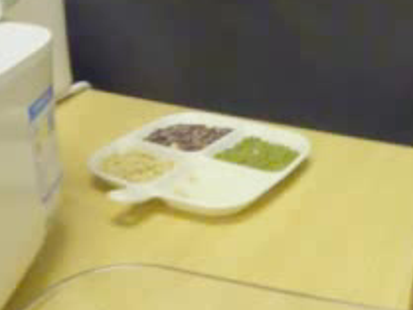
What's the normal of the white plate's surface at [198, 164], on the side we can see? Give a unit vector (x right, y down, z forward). [-0.03, -0.91, -0.41]
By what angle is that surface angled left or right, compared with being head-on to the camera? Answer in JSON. {"direction": "left", "degrees": 5}
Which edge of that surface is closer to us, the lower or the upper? Lower.
